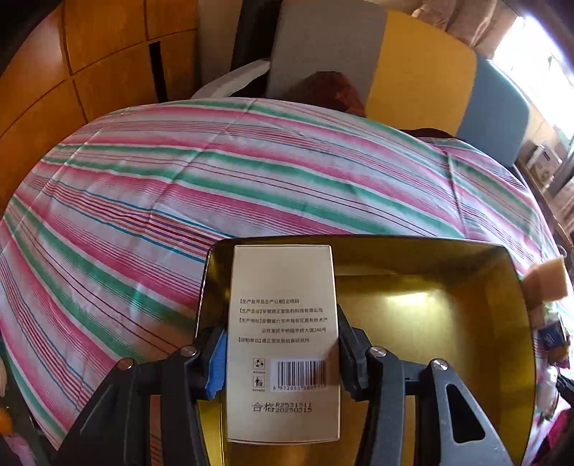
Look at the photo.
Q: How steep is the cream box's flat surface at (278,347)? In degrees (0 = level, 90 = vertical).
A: 6°
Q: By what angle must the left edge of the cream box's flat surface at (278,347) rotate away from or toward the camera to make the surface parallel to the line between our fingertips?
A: Turn it toward the camera by 3°
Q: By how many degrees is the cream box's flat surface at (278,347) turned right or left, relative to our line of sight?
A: Left by 3°
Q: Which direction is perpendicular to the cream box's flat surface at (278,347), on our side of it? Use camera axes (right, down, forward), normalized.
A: (-0.02, -0.56, -0.83)
